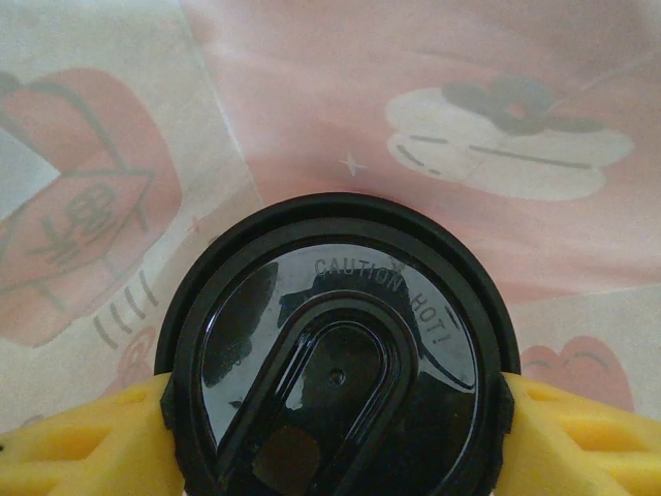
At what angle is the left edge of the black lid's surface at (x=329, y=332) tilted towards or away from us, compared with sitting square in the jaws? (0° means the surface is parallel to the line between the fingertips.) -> Towards by 3 degrees
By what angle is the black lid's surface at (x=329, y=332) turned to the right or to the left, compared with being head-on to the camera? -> Right by 2 degrees
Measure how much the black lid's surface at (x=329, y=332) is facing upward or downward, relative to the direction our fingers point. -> Up by 40 degrees
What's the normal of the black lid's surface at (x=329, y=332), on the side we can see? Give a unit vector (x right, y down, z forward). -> (0.03, -0.24, -0.97)
